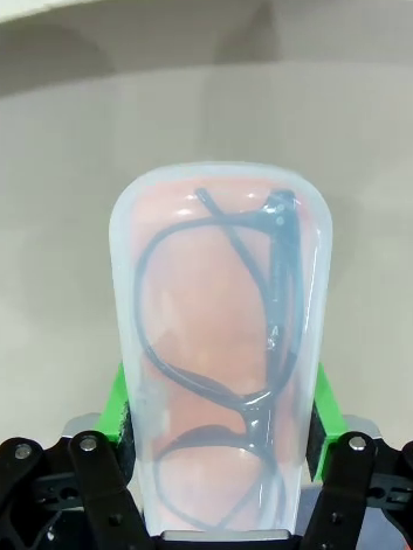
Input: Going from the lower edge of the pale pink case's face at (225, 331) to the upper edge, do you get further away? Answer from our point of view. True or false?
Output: False.
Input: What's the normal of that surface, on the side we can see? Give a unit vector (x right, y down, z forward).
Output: x=-0.02, y=0.19, z=-0.98
